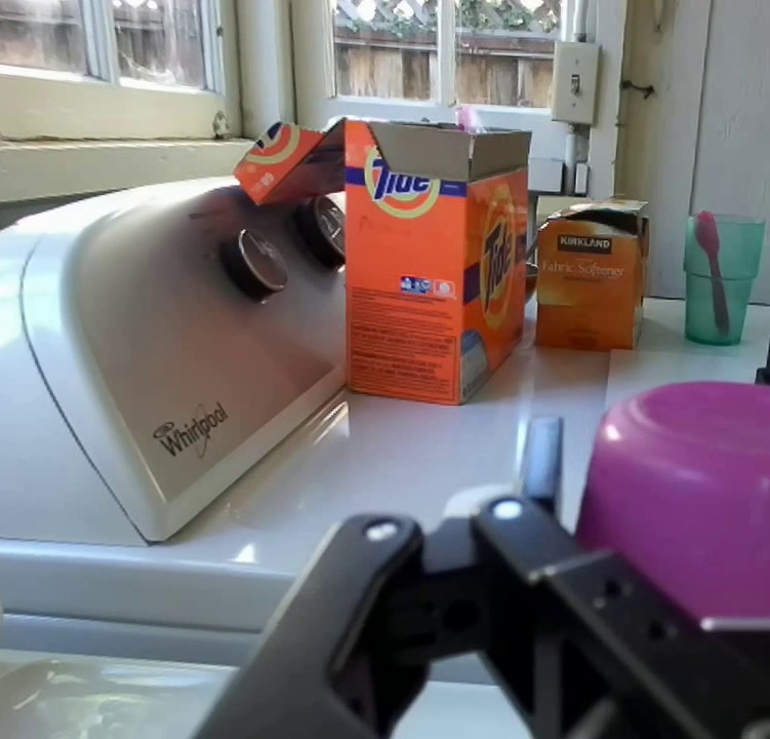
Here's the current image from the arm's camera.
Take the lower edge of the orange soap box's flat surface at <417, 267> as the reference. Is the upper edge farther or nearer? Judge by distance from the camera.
Nearer
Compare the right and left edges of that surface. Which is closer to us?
The right edge
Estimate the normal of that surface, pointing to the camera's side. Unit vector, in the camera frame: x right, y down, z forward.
[-0.40, 0.30, -0.86]
